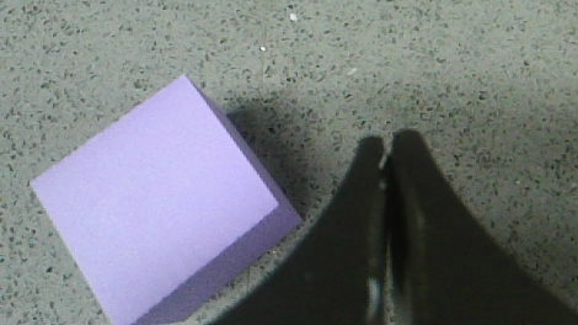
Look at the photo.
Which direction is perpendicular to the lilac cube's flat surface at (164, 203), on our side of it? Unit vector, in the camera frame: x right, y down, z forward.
(-0.15, -0.15, -0.98)

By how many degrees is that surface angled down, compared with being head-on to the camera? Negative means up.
-6

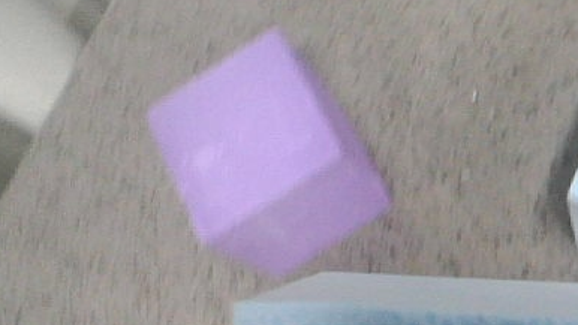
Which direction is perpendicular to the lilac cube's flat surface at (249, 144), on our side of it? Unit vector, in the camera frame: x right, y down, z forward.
(-0.41, -0.35, -0.84)

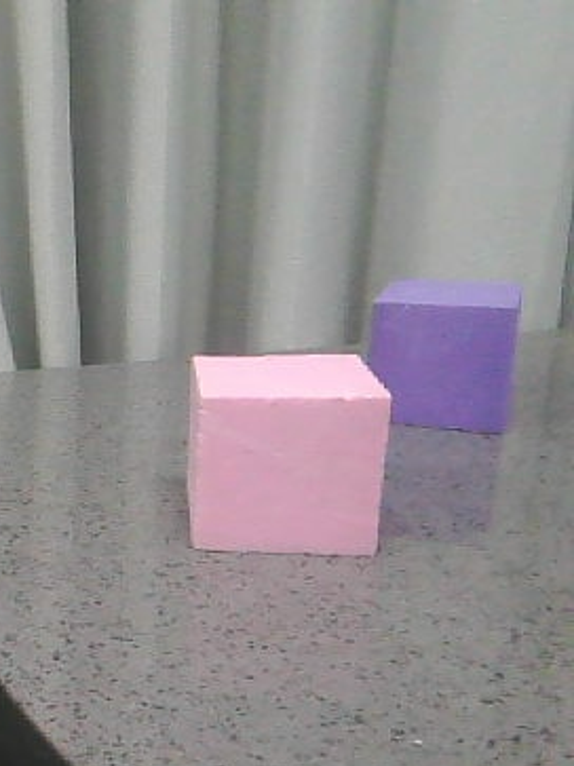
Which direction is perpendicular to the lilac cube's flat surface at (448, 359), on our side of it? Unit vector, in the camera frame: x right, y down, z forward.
(-0.22, 0.26, -0.94)

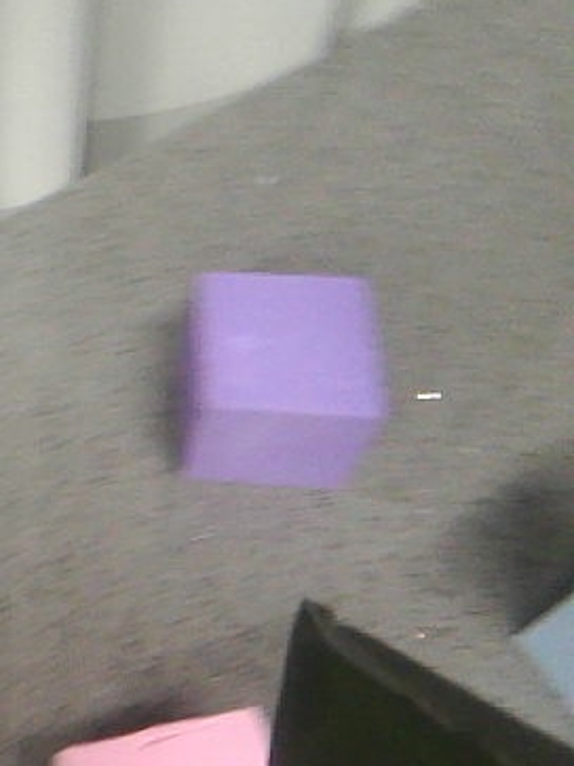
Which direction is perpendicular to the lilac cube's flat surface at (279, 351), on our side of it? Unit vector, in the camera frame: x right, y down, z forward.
(0.24, -0.52, -0.82)

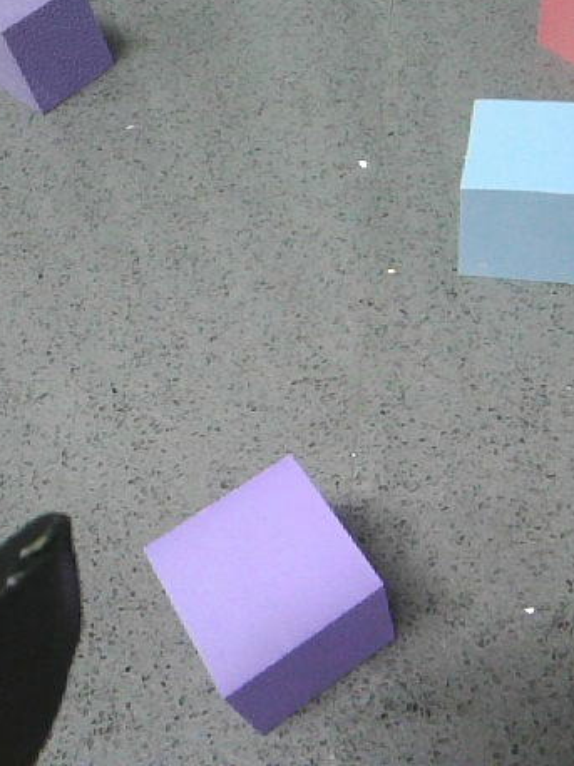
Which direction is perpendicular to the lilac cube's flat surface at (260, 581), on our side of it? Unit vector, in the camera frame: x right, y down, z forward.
(-0.16, -0.52, -0.84)

